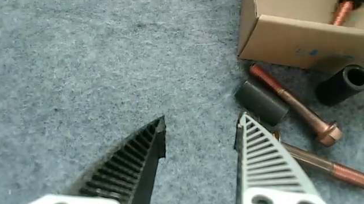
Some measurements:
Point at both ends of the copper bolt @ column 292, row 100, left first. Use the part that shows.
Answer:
column 252, row 65 and column 337, row 141
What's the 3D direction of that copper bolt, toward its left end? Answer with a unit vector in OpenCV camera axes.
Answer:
(-0.63, -0.71, 0.32)
